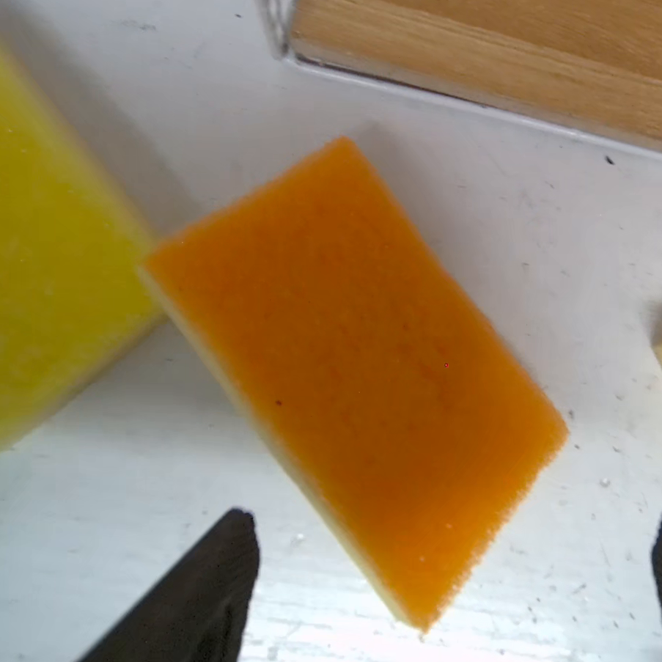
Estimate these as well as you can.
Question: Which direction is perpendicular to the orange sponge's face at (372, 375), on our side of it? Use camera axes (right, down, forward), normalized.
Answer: (0.17, -0.12, -0.98)

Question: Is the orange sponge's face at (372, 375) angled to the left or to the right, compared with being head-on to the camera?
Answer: right

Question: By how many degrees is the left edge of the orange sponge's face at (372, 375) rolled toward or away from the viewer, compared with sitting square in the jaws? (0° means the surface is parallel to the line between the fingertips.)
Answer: 22° toward

